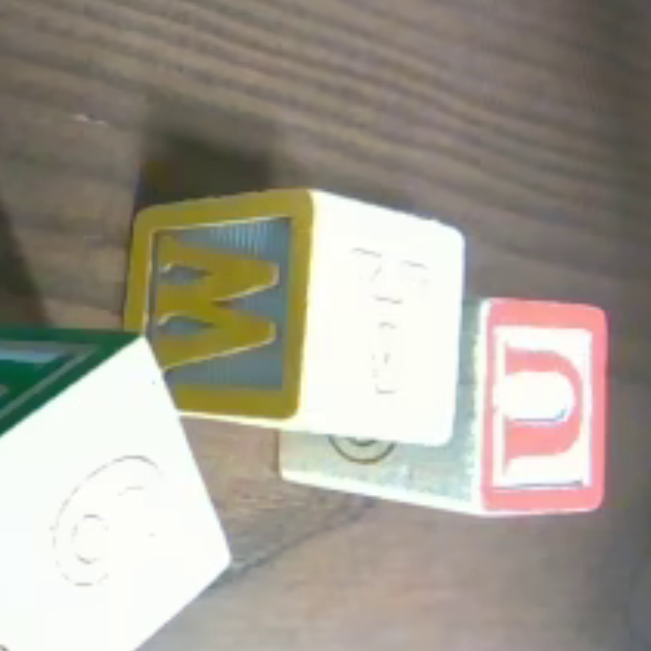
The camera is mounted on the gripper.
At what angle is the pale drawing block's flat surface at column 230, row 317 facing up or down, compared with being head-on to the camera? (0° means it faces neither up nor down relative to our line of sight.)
9 degrees up
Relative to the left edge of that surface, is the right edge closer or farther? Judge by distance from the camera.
closer
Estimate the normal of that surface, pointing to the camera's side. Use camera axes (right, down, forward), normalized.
x=-0.56, y=-0.13, z=-0.82
